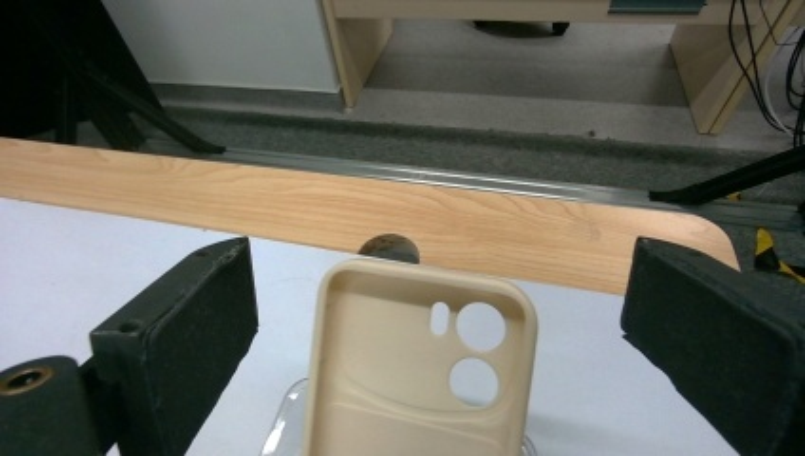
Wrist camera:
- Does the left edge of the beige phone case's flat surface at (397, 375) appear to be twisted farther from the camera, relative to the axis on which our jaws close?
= Yes.
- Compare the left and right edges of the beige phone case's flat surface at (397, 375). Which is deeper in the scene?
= Left.
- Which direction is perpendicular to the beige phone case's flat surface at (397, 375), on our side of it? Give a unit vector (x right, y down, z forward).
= x=-0.19, y=-0.04, z=-0.98
